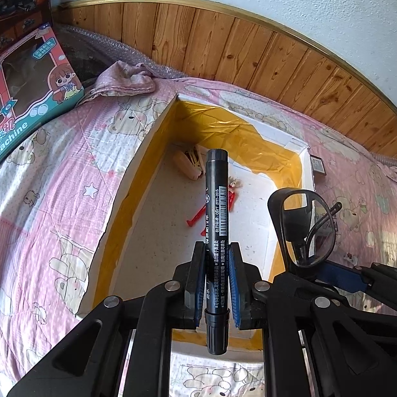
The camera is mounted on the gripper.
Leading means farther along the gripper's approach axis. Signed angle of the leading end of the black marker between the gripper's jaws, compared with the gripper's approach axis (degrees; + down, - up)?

-65

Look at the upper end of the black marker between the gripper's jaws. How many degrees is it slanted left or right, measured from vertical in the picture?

1 deg left

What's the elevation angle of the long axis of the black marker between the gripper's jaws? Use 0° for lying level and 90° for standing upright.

16 deg

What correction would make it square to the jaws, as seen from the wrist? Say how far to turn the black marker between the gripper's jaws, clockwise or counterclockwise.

Turn it 1 deg clockwise

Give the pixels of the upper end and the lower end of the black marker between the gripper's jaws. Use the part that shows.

[215, 149] and [218, 354]

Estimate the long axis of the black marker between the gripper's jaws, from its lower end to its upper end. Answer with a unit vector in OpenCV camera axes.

x=0.00, y=-0.99, z=0.15

